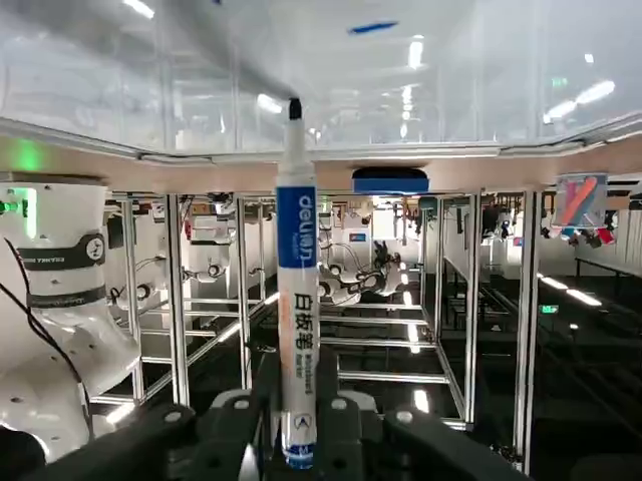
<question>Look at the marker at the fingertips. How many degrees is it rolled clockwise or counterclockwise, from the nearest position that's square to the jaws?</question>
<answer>0°.</answer>
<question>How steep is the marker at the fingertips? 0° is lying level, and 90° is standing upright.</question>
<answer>88°.</answer>
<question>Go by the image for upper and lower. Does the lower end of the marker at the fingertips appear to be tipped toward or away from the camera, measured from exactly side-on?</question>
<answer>Away.</answer>
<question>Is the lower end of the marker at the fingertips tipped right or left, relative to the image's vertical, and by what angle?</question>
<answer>1° right.</answer>
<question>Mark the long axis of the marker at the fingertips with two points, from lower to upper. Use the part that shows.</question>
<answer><302, 468> and <295, 98></answer>
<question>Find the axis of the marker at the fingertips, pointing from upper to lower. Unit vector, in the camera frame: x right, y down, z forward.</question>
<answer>[0.01, 0.99, 0.11]</answer>
